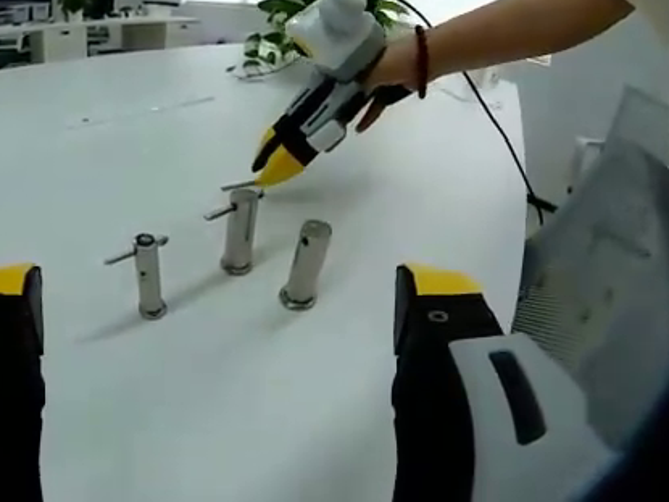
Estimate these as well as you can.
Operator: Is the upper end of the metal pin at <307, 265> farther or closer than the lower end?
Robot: closer
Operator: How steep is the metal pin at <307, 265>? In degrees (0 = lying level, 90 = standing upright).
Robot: 89 degrees
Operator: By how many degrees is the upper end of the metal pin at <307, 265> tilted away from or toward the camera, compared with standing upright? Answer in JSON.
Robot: {"direction": "none", "degrees": 0}
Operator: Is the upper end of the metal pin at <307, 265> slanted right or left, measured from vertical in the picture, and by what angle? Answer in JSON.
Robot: {"direction": "right", "degrees": 16}
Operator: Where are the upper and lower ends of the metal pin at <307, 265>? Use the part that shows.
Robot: <319, 220> and <293, 310>
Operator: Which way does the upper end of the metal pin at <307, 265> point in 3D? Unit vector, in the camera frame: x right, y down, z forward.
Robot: (0.23, -0.74, -0.63)
